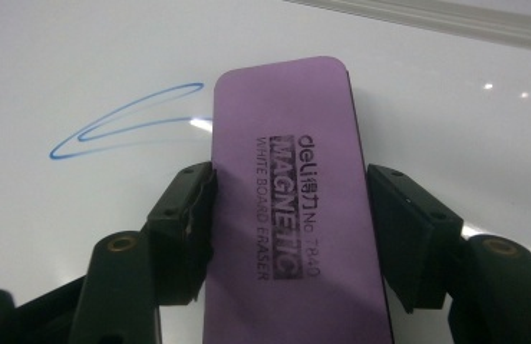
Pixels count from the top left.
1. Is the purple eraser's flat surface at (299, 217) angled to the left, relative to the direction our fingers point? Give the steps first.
Normal (right, down, forward): x=-0.14, y=-0.34, z=-0.93
Fingers: x=-0.03, y=-0.31, z=0.95
Result: yes
